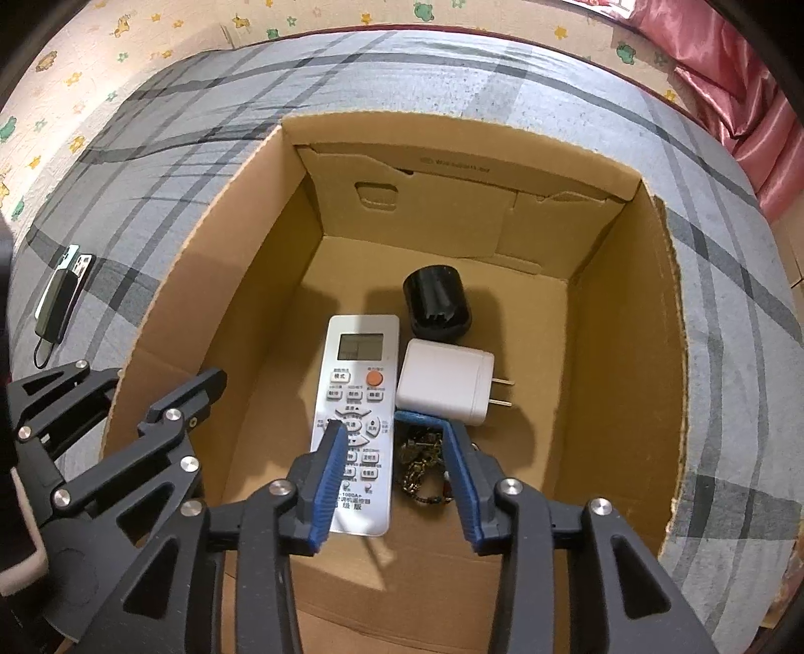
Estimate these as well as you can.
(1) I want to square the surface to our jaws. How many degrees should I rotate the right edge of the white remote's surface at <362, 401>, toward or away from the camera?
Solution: Turn it 5° away from the camera.
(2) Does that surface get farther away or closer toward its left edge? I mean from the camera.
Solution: Farther away.
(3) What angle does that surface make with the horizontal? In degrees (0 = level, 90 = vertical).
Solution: 7°.
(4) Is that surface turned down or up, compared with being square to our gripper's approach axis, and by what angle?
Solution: 42° up.
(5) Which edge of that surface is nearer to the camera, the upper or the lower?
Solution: Lower.
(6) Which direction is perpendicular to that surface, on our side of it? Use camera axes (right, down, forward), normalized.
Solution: x=-0.07, y=-0.51, z=-0.86
